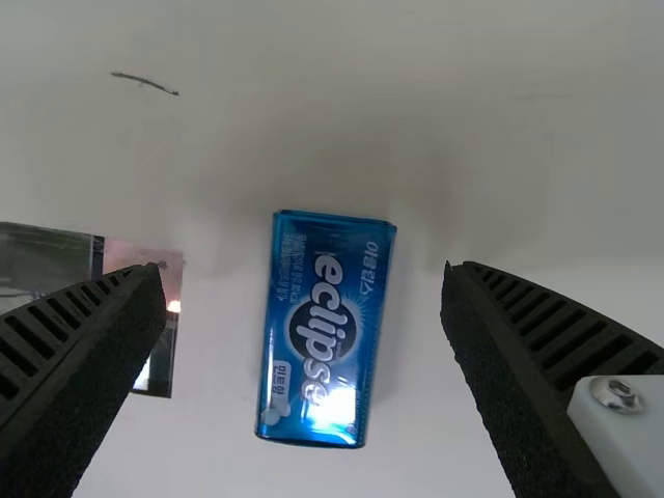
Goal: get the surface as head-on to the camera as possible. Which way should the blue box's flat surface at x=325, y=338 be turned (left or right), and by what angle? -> 0°
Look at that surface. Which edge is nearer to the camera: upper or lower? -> The upper edge
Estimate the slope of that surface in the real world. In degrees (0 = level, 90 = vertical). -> 2°
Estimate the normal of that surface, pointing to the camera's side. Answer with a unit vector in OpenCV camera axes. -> [0.01, 0.15, -0.99]
